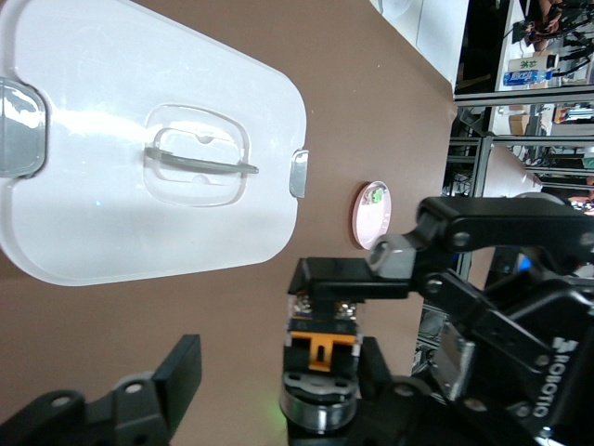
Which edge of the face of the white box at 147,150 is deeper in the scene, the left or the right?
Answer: the right edge
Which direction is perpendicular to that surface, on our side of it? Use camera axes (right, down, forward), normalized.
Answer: (0.76, 0.16, -0.62)
